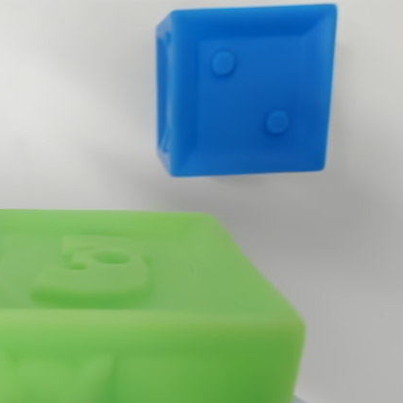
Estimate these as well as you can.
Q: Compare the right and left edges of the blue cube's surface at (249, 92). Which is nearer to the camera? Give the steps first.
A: Normal (right, down, forward): (0.19, 0.19, -0.96)
Result: The left edge
